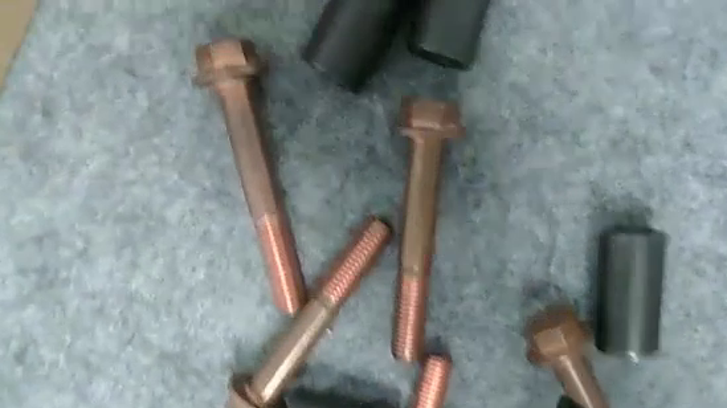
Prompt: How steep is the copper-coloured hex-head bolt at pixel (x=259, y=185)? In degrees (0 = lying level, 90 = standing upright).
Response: 6 deg

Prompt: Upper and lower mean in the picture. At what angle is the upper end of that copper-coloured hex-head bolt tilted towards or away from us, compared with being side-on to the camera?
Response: 6 deg towards

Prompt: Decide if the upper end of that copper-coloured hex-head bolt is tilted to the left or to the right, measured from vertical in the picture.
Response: Left

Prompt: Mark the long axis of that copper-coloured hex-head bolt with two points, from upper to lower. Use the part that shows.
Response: (x=216, y=40) and (x=297, y=312)

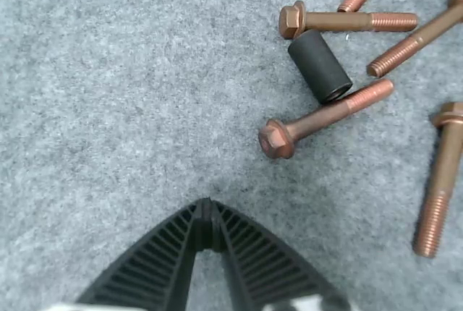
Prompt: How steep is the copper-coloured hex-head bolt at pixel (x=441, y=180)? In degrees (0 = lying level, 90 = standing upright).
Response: 5 deg

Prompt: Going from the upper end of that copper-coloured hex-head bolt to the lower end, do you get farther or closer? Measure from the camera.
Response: Closer

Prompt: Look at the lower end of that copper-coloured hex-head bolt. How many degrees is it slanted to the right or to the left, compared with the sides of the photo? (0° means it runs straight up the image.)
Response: 12 deg left

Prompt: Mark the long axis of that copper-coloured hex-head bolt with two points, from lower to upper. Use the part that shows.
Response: (x=424, y=256) and (x=458, y=102)

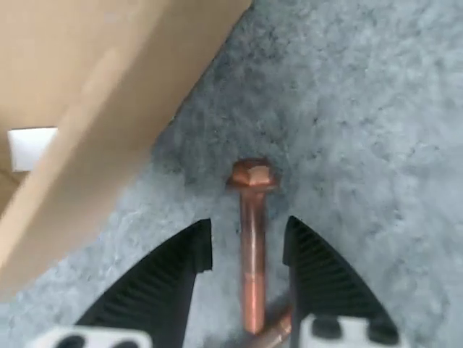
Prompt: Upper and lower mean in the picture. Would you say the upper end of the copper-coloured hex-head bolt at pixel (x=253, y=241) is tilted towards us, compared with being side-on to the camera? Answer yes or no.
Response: Yes

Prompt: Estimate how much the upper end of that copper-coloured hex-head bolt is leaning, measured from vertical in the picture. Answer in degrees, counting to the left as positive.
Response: 0

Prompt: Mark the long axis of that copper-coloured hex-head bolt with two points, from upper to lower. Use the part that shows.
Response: (x=253, y=159) and (x=253, y=333)

